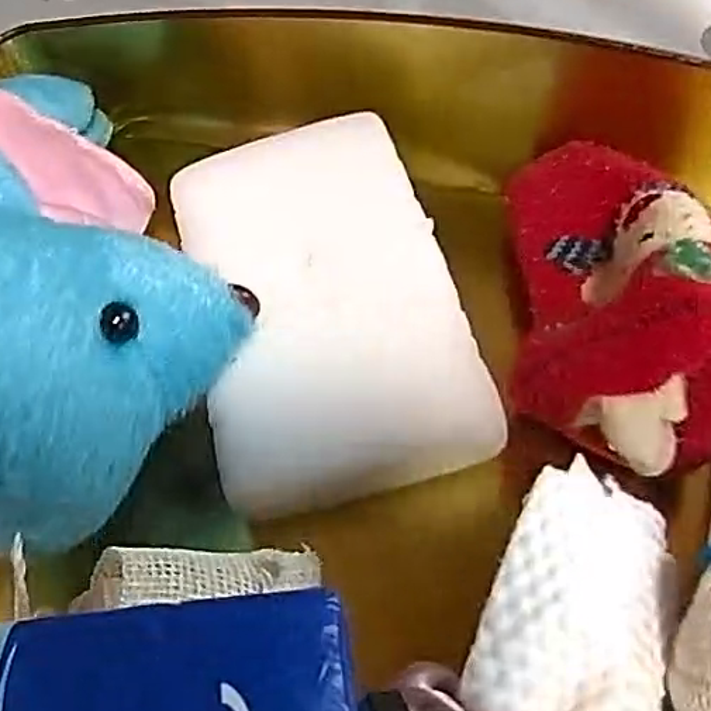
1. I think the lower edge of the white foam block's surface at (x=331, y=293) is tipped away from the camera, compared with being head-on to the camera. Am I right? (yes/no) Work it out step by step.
Normal (right, down, forward): x=-0.09, y=-0.54, z=-0.83
Result: no
